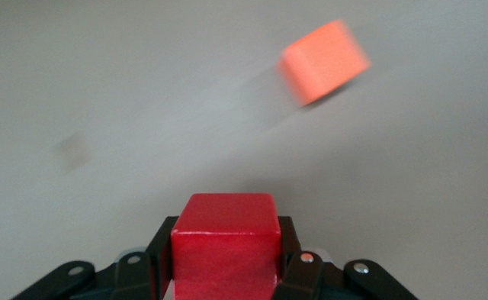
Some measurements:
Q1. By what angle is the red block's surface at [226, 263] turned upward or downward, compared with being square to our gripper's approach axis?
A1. 6 deg down.

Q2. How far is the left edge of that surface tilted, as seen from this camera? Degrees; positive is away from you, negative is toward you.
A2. 4

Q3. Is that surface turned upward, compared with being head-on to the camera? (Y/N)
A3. N

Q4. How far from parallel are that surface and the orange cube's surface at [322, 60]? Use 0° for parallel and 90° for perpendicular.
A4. 10 deg.

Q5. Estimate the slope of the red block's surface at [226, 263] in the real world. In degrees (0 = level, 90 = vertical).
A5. 17 deg.

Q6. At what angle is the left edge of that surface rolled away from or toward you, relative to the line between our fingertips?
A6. 0 deg.

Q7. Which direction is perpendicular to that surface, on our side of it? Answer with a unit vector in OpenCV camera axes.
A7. (0.00, 0.29, -0.96)

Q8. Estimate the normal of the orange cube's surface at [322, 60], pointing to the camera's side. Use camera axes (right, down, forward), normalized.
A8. (0.07, 0.13, -0.99)

